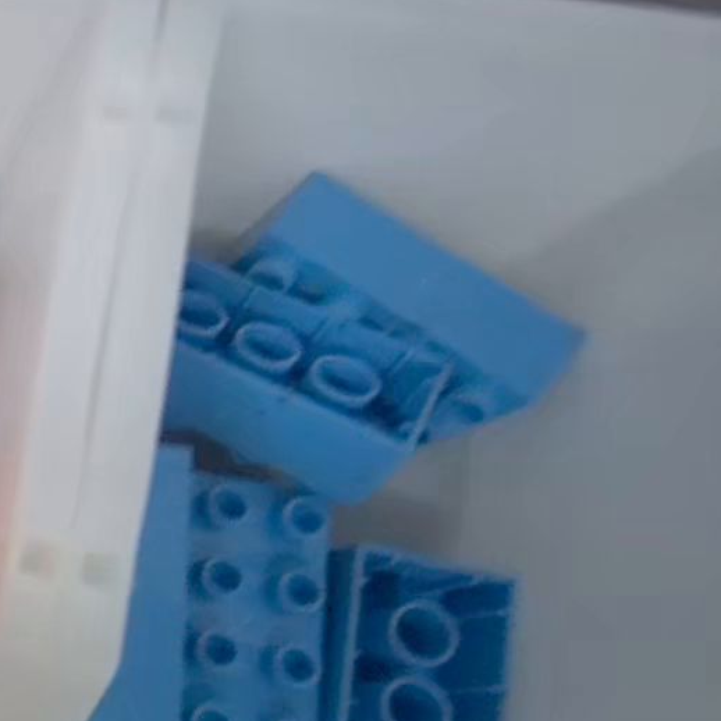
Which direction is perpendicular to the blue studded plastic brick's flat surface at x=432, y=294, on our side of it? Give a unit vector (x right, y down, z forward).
[0.50, -0.29, -0.81]

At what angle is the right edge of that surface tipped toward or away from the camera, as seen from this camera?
away by 34°

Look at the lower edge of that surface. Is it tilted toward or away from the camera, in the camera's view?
toward

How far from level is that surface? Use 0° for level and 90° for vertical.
3°

